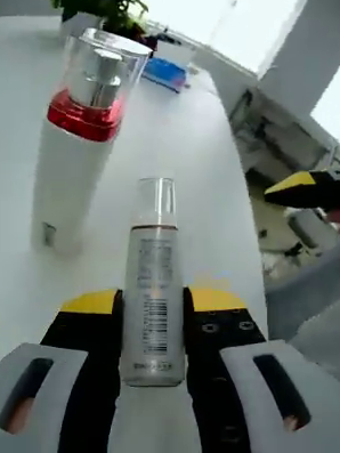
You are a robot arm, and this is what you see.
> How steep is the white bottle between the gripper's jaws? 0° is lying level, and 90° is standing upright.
11°
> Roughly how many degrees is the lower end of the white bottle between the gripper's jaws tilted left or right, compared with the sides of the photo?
Left by 1°
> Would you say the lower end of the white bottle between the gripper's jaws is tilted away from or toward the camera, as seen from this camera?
Toward
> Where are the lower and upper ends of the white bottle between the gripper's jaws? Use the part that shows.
<150, 386> and <155, 178>
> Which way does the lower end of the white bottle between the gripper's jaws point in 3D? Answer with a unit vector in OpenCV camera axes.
[0.02, 0.88, -0.48]
